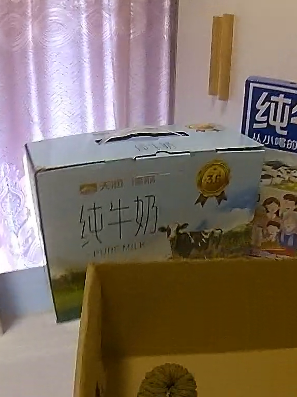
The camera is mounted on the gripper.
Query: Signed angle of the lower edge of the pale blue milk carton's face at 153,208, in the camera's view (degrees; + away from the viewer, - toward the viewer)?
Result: 25
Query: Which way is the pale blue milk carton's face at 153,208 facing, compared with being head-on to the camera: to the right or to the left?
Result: To the right.
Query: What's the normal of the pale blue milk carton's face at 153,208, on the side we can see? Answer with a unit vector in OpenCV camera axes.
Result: (0.36, 0.38, -0.85)
